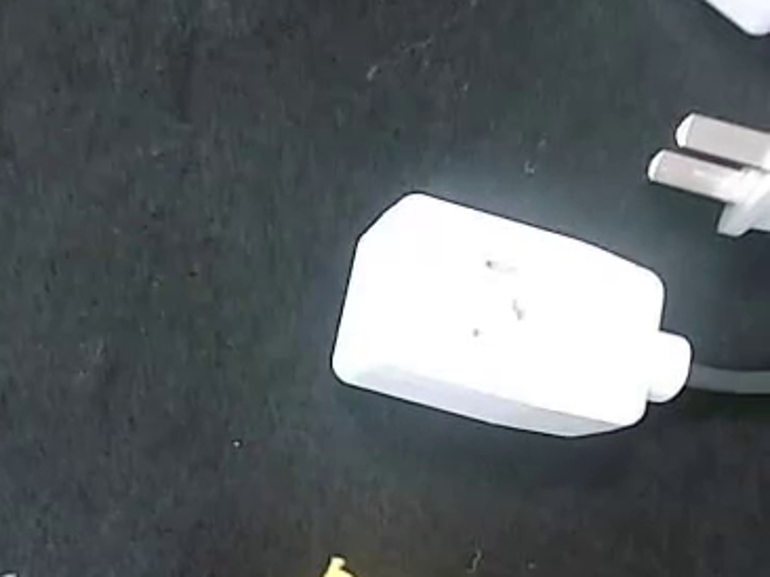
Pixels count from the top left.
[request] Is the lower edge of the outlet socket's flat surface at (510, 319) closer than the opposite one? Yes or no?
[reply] Yes.
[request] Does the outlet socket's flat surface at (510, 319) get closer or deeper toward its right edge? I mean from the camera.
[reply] Deeper.
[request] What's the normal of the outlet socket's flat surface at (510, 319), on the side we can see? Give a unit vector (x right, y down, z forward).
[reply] (0.41, -0.23, -0.88)
